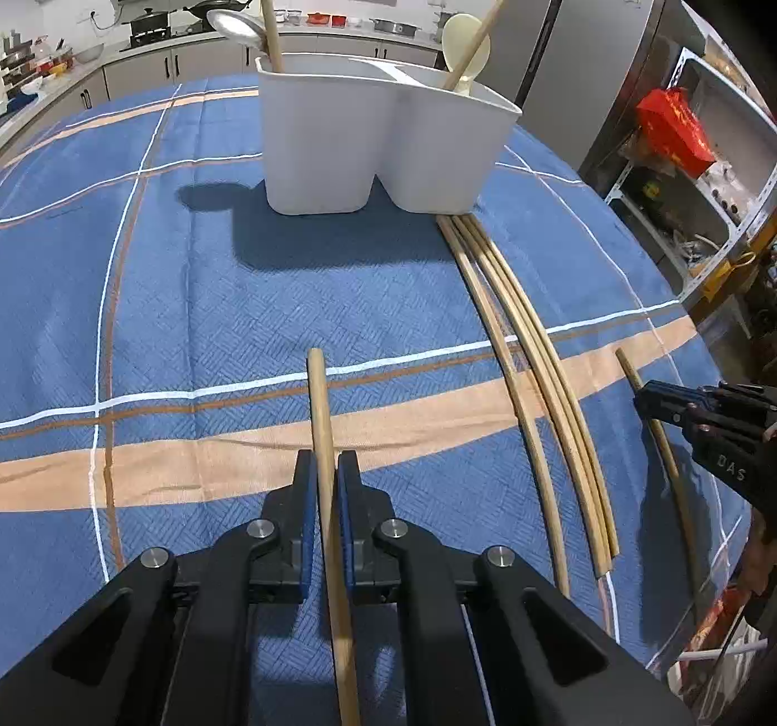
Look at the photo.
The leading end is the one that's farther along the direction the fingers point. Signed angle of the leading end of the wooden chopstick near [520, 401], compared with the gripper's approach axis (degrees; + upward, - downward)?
48

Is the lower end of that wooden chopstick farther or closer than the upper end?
closer

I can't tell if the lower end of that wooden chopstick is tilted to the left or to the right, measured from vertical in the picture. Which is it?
right

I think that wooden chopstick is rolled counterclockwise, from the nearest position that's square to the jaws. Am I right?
yes

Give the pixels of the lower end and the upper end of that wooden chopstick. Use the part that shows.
[562, 598] and [438, 215]

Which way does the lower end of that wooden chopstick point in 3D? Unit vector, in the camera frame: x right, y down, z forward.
x=0.21, y=0.87, z=-0.44

